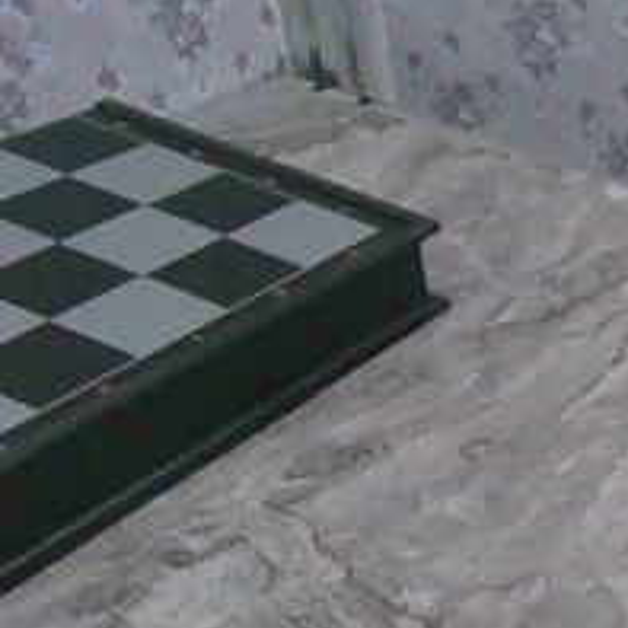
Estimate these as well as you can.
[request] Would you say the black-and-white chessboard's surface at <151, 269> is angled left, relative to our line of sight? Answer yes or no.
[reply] yes
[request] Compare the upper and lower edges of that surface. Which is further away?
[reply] upper
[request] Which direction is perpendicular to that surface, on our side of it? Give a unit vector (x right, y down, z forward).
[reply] [-0.13, -0.84, -0.53]
